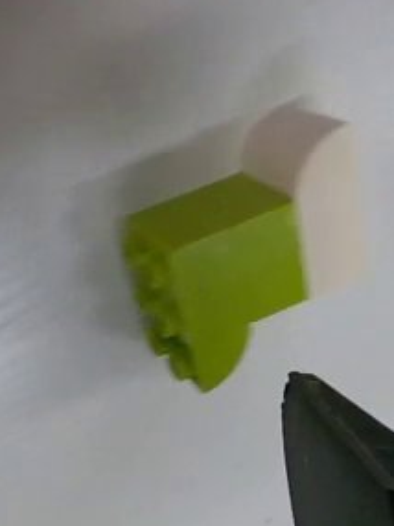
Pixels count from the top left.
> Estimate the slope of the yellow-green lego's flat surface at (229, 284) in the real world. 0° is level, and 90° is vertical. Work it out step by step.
Normal (right, down, forward): x=0.42, y=0.32, z=-0.85
Up: x=0.44, y=0.34, z=-0.83
Result: 2°
